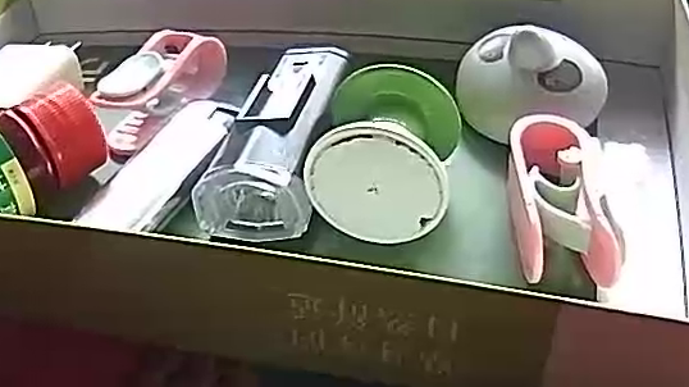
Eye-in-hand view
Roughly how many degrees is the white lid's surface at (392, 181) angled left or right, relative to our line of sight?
8° left.
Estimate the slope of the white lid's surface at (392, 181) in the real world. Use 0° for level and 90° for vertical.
85°.
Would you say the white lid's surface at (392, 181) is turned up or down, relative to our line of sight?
Down.
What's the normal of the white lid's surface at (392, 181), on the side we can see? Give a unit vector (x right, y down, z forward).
(-0.17, 0.56, -0.81)
